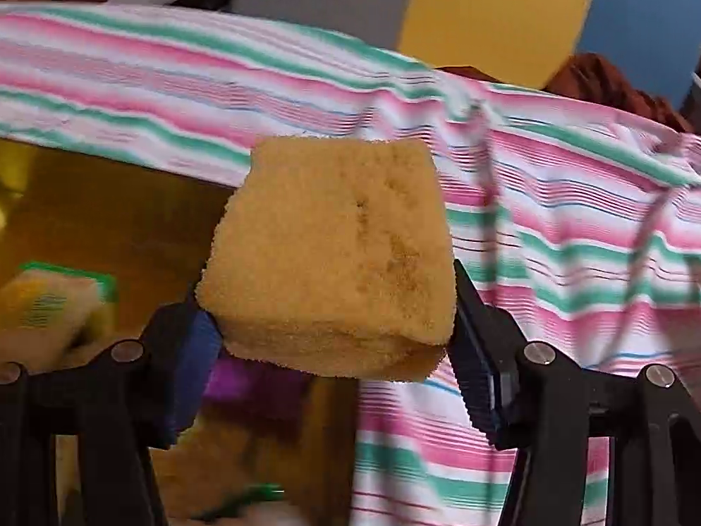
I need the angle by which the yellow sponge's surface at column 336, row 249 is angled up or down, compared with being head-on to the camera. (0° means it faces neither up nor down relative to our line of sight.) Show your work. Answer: Normal (right, down, forward): [0.04, -0.54, -0.84]
Result: Up by 35°
